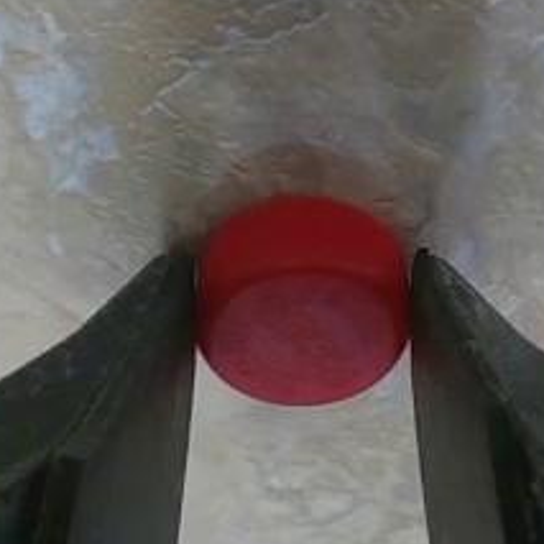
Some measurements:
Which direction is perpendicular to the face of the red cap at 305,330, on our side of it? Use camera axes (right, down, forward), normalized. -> x=0.00, y=0.67, z=-0.74
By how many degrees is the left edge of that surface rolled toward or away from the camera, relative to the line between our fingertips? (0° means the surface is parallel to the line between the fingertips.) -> 2° toward
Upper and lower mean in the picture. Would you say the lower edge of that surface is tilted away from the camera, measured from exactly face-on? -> Yes
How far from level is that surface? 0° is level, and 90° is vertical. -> 3°
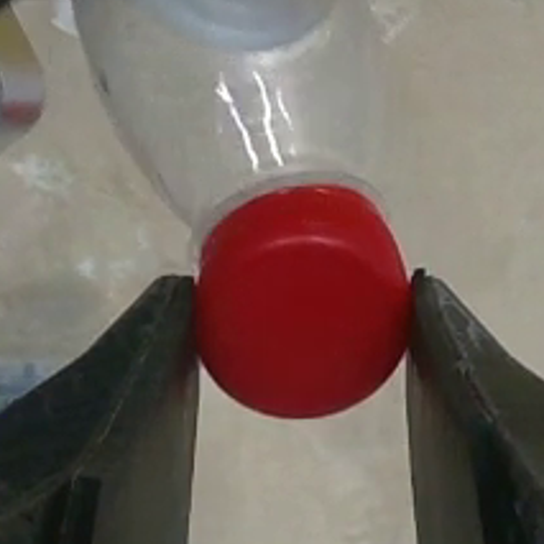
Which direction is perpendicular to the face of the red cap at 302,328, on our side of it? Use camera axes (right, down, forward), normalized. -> x=0.04, y=0.44, z=-0.90
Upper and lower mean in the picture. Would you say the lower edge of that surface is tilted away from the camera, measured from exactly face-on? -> Yes
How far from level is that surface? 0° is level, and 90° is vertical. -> 9°
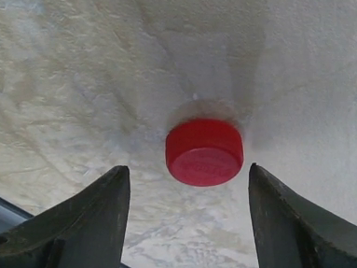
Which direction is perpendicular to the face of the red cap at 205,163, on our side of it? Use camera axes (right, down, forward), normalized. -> x=0.02, y=0.73, z=-0.68
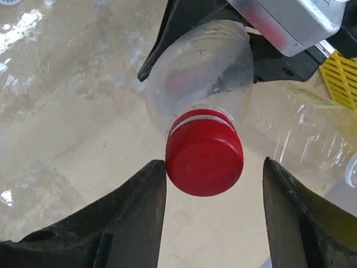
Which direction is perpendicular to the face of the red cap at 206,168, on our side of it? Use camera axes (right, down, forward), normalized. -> x=0.04, y=0.49, z=-0.87
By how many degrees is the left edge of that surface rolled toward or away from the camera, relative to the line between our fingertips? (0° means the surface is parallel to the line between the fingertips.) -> 8° toward
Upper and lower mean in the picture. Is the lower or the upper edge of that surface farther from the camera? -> Lower
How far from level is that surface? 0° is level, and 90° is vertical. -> 24°
